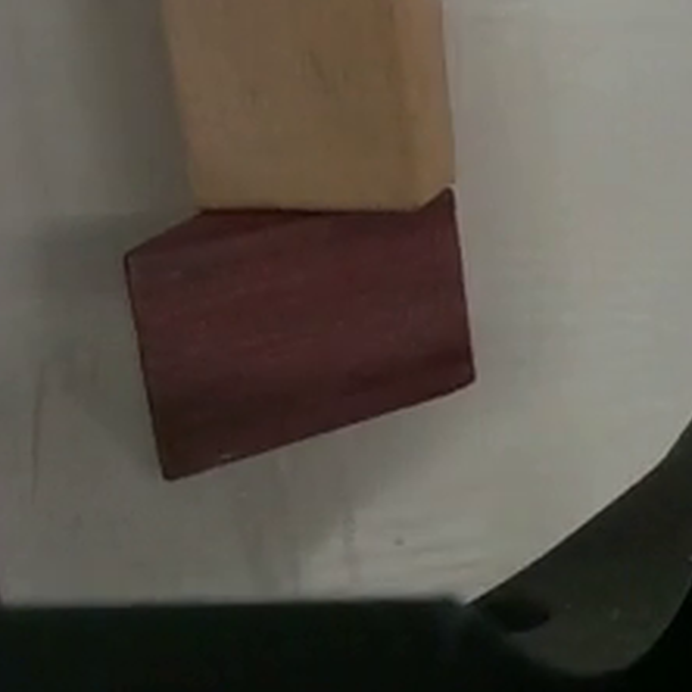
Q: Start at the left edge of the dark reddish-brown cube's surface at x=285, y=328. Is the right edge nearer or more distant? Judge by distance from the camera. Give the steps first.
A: Normal (right, down, forward): x=0.22, y=0.29, z=-0.93
Result: more distant
